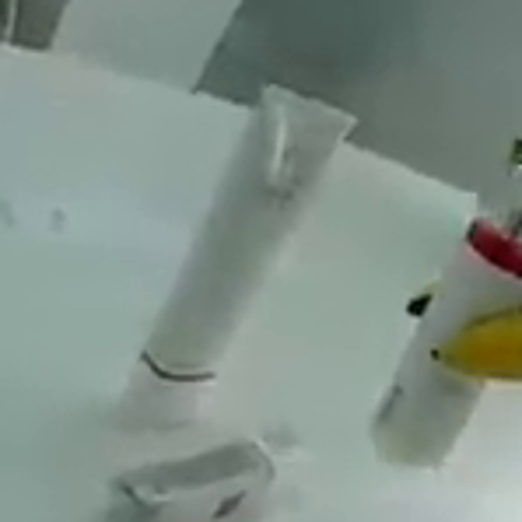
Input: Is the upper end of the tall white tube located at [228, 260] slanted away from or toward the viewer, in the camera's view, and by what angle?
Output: 21° toward
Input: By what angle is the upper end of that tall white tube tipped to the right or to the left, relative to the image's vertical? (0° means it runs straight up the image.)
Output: 26° right
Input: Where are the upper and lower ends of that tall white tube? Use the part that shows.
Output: [311, 96] and [148, 426]
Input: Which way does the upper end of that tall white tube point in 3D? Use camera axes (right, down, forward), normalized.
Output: [0.43, -0.84, -0.32]
